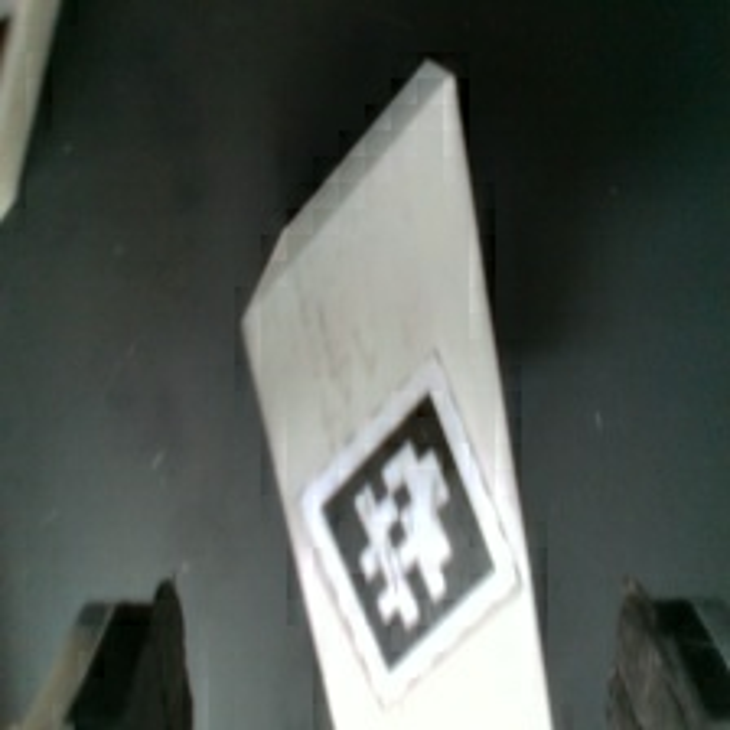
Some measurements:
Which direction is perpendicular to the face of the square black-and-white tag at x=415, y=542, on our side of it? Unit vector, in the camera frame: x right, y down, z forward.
x=-0.04, y=0.31, z=-0.95
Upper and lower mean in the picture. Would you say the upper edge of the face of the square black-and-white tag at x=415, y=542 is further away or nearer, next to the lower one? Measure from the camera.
nearer
